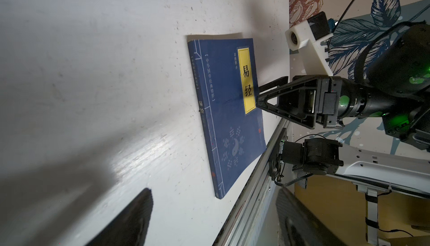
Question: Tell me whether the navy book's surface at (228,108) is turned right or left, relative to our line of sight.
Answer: right

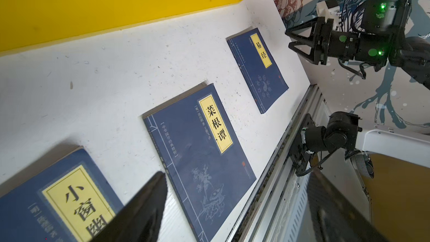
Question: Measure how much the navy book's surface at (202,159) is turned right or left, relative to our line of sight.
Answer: right by 33 degrees

